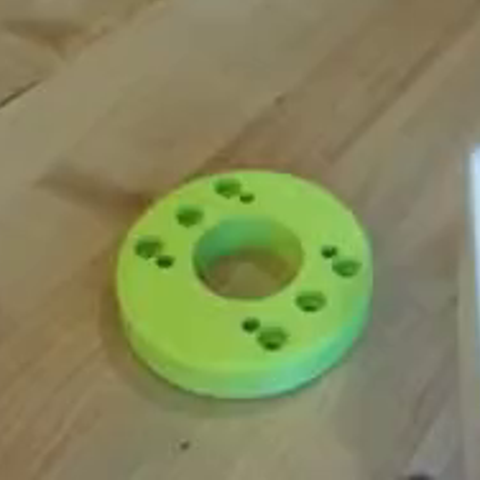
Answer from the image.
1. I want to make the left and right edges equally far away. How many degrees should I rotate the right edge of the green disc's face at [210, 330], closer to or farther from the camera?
Turn it 3 degrees farther from the camera
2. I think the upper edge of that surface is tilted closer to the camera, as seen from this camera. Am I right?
No
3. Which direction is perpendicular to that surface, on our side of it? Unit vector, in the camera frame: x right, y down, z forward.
x=-0.02, y=-0.65, z=-0.76
